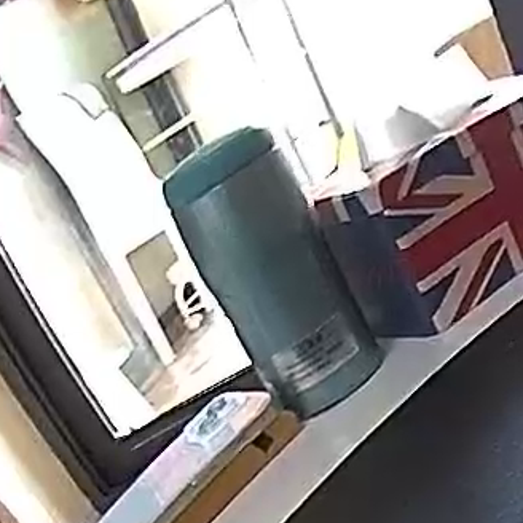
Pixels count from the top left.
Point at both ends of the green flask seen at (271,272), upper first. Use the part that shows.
(209,141) and (339,403)
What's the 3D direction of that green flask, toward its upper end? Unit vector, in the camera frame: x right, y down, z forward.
(-0.49, -0.86, -0.16)
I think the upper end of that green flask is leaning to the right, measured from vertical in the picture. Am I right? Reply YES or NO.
NO
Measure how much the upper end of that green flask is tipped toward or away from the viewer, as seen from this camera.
10 degrees toward
